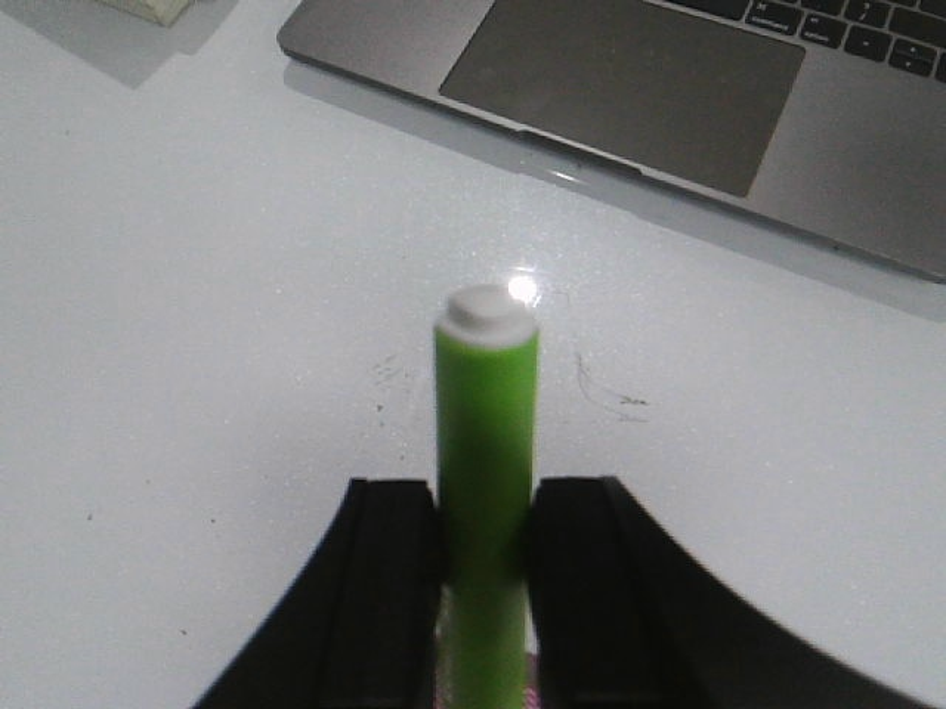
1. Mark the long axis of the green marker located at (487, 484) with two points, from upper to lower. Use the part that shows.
(488, 285) and (486, 708)
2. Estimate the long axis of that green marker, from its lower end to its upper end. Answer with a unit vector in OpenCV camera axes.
[0.00, -0.91, -0.42]
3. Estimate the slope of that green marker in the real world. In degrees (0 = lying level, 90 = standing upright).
48 deg
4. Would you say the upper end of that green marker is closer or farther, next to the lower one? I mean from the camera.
closer
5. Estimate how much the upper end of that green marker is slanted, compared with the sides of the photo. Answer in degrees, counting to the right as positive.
0
